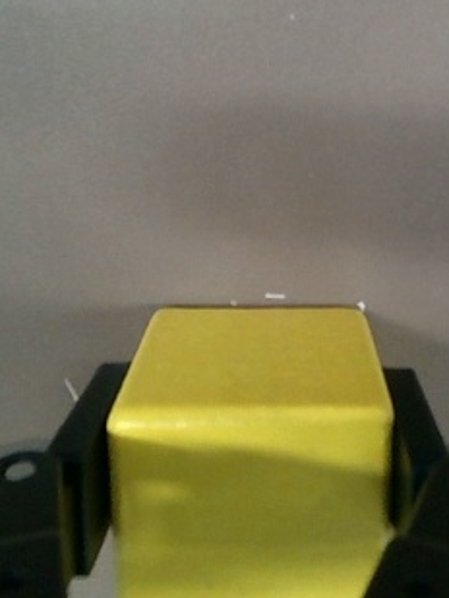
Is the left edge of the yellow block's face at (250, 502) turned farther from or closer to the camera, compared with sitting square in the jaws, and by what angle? 5 degrees closer to the camera.
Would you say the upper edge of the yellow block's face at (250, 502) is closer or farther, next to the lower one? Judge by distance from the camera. Closer.
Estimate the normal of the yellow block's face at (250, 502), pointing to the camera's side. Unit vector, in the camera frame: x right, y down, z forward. (-0.02, 0.31, -0.95)
